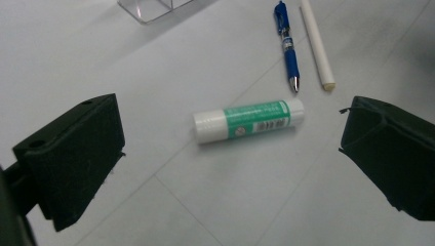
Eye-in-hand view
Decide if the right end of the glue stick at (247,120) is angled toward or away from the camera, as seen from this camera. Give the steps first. Ends: right (304,111); left (194,129)
Axis, left to right (right, down, forward): x=0.97, y=-0.16, z=0.19
Result: Away.
